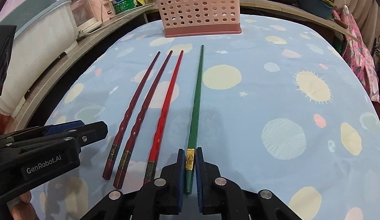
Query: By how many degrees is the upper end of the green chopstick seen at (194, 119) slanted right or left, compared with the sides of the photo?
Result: 6° right
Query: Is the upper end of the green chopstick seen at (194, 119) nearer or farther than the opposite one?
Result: farther
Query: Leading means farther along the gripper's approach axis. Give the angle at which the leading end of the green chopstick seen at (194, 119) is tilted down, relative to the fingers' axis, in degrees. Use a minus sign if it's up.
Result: -38
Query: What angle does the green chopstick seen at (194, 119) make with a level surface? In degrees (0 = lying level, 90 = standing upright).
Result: 1°
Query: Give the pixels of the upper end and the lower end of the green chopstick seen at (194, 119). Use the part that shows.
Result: (202, 45) and (186, 194)
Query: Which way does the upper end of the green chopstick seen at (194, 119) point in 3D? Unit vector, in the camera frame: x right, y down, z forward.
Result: x=0.11, y=-0.76, z=0.65
